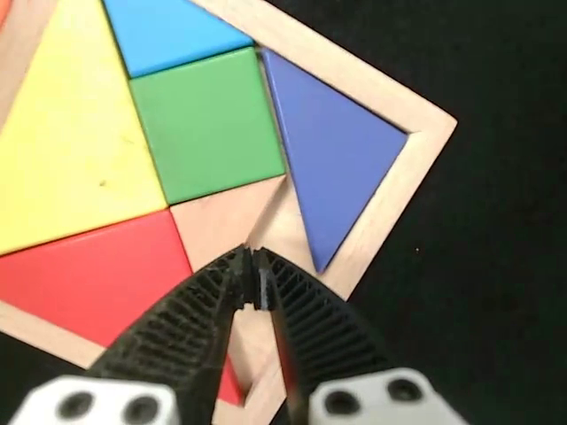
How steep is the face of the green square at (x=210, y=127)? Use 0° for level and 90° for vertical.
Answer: 2 deg
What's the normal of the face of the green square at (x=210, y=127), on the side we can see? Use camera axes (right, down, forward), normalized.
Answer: (0.06, 0.22, -0.97)
